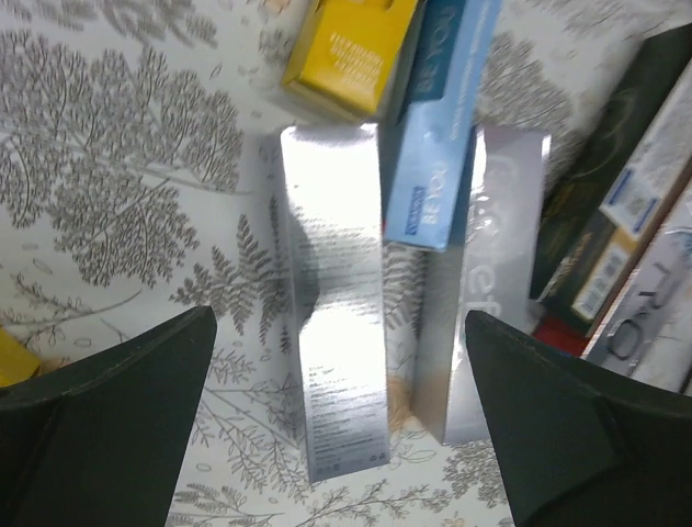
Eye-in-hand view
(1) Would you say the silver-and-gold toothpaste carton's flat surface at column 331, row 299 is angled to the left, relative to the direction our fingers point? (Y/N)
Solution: N
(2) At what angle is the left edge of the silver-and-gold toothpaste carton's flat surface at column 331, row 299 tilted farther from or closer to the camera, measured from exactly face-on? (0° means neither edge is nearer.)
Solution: closer to the camera by 16 degrees
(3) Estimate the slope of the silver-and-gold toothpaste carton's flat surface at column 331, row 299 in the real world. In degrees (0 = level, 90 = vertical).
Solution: 1 degree
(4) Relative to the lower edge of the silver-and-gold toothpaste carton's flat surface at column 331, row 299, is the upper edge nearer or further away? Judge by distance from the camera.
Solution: nearer
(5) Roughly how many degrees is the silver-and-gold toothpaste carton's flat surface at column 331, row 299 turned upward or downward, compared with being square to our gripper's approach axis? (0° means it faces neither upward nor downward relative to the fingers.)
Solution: upward by 39 degrees
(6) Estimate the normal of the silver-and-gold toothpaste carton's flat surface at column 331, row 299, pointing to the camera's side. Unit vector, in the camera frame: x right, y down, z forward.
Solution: (0.30, 0.18, -0.94)
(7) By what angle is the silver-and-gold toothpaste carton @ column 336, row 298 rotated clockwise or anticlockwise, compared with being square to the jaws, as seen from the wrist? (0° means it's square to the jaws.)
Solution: anticlockwise by 3 degrees
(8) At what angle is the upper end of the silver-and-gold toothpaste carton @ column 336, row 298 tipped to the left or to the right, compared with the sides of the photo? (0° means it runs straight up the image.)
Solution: to the left by 3 degrees
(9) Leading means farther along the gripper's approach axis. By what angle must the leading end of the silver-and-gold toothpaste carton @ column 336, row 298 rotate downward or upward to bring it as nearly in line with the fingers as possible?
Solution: turn it downward by 52 degrees
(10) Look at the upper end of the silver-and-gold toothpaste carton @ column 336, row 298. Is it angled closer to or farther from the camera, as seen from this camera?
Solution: closer to the camera
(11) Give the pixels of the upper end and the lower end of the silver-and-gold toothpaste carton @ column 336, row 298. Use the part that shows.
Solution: column 328, row 126 and column 345, row 479
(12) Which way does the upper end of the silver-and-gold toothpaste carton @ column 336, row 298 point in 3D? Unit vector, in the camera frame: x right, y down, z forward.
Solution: (-0.04, -0.98, -0.20)
